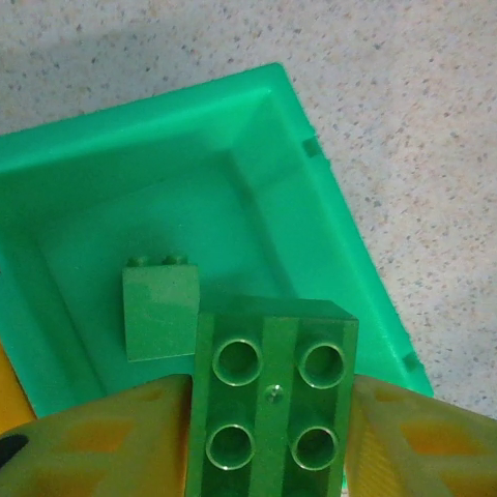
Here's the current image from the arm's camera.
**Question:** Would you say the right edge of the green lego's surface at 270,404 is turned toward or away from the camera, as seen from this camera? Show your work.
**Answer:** Normal (right, down, forward): [0.08, 0.06, -0.99]
Result: Away.

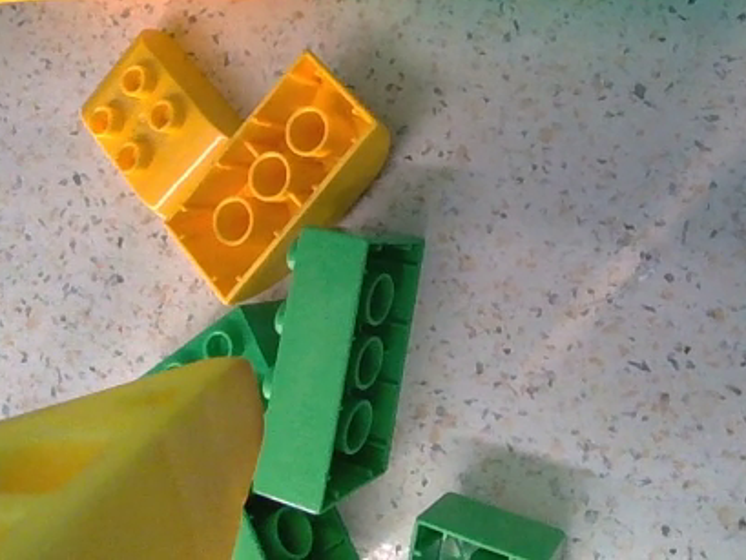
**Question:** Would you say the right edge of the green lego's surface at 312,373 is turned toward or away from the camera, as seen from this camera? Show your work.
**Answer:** Normal (right, down, forward): [-0.46, 0.06, -0.89]
Result: Toward.

